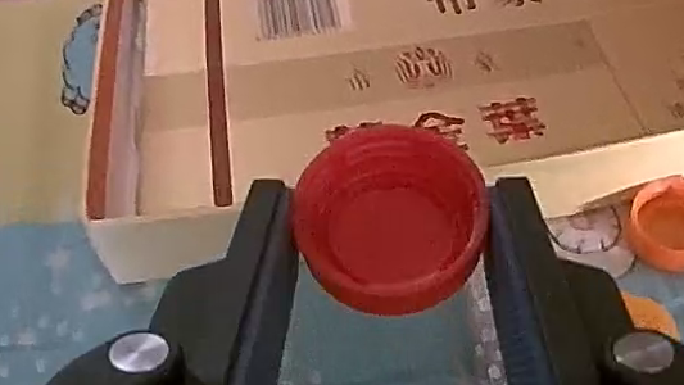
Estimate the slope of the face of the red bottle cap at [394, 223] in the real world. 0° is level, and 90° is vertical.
23°.

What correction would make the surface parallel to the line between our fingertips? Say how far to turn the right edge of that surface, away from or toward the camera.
0°.

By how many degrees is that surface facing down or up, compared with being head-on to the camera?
12° up.

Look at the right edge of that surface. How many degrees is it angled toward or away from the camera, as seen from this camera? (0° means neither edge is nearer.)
0°.

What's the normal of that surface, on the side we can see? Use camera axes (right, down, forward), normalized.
[-0.05, -0.25, -0.97]

